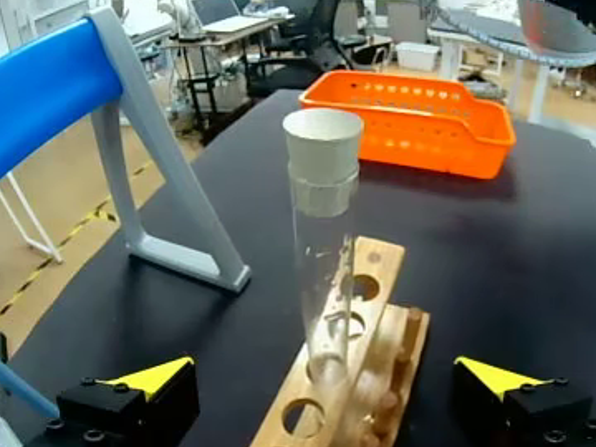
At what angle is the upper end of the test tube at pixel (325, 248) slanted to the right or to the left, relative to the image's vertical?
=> 1 degree left
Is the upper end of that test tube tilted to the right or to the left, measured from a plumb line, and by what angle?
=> 3 degrees right
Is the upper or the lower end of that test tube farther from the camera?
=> Lower
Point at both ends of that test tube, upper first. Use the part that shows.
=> (322, 109) and (327, 386)
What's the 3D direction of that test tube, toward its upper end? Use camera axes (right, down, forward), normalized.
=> x=-0.06, y=-0.76, z=-0.64
